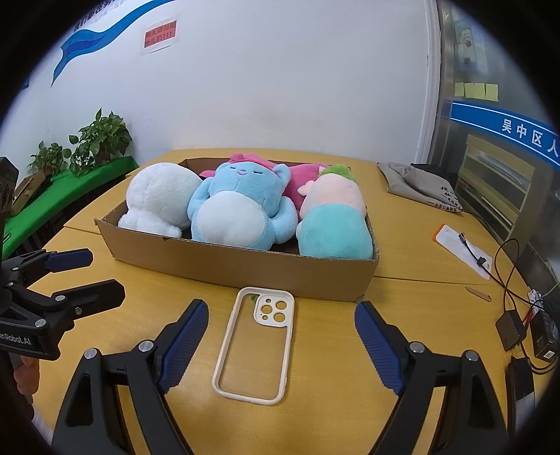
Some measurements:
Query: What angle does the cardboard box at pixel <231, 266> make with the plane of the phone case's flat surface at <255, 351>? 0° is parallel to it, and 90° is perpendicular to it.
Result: 1 deg.
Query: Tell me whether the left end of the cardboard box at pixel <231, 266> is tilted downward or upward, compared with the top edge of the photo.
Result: Upward.
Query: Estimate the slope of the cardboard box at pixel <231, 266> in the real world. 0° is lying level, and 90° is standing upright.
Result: 1 deg.
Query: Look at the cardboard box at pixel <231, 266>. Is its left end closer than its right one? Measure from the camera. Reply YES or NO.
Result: NO
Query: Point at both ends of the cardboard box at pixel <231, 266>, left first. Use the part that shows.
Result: <91, 238> and <375, 284>
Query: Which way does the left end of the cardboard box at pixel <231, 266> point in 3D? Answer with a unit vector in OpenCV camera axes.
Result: [-0.99, -0.12, 0.07]
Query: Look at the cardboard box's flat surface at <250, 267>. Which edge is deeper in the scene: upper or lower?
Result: The lower edge.
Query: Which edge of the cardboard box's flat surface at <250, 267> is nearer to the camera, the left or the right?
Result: The right edge.
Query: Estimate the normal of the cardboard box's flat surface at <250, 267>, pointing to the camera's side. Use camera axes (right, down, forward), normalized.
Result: [-0.14, 0.58, -0.80]
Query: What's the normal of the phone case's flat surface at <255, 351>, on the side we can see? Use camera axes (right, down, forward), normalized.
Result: [0.05, -0.83, -0.55]
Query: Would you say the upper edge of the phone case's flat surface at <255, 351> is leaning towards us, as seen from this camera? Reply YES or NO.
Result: NO
